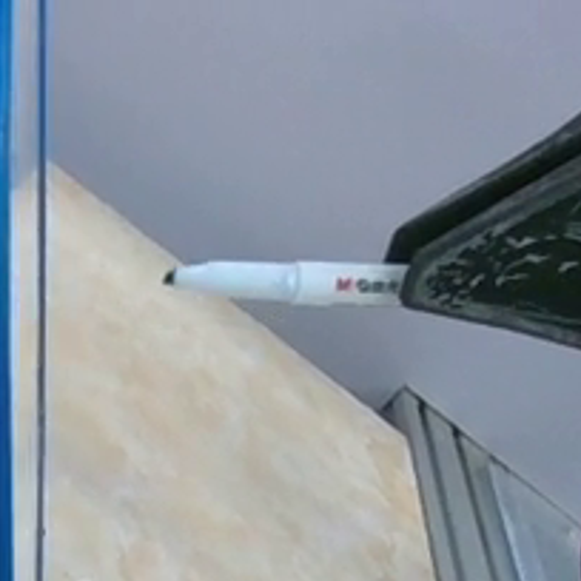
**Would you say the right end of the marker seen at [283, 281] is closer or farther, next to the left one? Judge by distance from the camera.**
Farther

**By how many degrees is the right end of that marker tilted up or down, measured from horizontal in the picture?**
2 degrees down

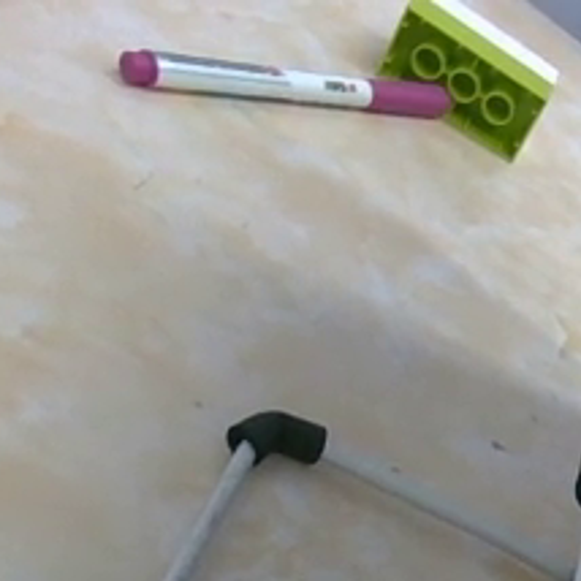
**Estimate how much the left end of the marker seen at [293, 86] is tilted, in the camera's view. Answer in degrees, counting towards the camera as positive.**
40

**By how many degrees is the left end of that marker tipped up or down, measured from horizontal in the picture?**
6 degrees up

